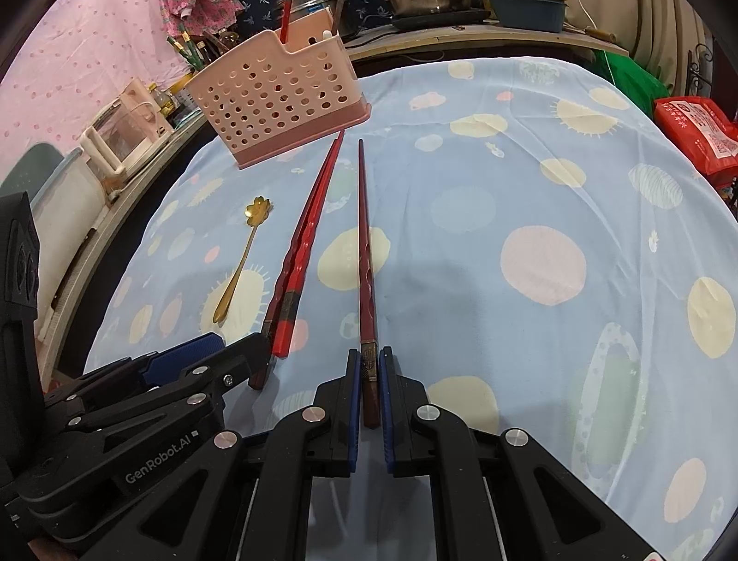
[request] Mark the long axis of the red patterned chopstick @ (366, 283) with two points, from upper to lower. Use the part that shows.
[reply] (361, 139) and (371, 428)
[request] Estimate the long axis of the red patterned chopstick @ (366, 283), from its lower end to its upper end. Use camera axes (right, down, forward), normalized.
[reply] [-0.04, -0.80, 0.60]
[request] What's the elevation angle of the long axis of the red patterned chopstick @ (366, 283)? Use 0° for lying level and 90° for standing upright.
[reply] 1 degree.
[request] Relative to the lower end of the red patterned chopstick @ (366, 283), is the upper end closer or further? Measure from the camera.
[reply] Further.
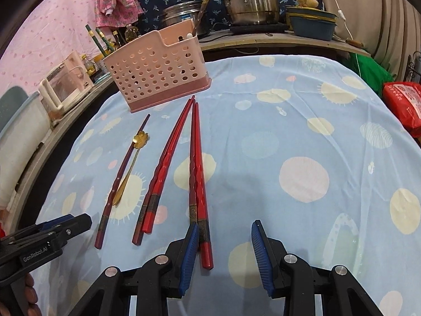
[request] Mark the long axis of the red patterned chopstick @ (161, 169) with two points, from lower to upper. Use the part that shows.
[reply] (137, 245) and (194, 96)
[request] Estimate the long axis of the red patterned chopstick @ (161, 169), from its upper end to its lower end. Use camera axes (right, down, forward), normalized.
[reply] [-0.15, 0.74, -0.66]
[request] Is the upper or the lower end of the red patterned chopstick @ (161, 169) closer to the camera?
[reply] Lower.
